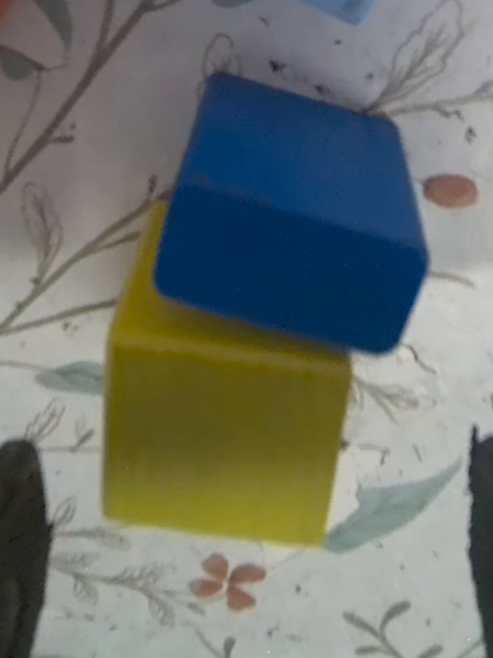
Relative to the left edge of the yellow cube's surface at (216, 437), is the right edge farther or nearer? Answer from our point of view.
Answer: nearer
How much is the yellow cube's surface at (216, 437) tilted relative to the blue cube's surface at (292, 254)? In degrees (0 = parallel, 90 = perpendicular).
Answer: 3°
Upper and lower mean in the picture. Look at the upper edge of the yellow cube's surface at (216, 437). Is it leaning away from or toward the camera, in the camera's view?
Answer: toward the camera
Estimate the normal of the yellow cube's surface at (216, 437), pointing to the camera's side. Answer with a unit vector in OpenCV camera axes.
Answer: (-0.07, 0.63, -0.77)
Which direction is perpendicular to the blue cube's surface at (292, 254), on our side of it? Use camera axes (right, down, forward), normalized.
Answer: (-0.08, 0.59, -0.80)
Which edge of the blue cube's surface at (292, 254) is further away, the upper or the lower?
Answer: the lower edge
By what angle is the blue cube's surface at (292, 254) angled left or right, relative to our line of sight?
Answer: 2° left
